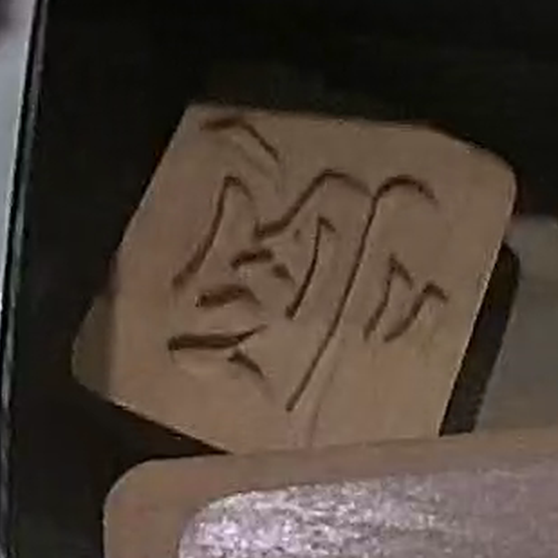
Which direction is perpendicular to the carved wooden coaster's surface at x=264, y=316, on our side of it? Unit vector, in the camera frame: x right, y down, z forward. x=0.20, y=-0.39, z=-0.90
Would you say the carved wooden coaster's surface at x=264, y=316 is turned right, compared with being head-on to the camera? Yes.
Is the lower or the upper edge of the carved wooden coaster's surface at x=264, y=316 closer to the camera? Lower.
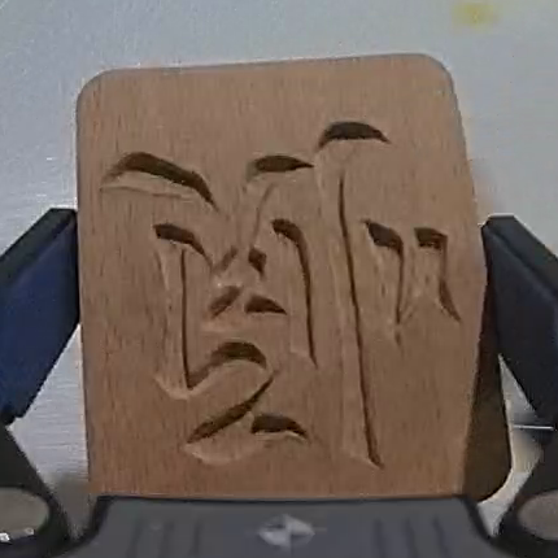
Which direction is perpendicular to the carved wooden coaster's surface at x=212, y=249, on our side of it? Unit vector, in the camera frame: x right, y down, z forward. x=0.05, y=-0.10, z=-0.99
